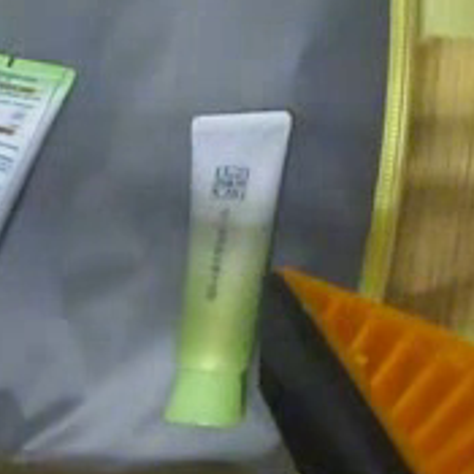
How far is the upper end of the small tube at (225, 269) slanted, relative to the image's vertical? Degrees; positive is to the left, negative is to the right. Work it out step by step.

Ends: upper (242, 110); lower (200, 426)
Result: -8

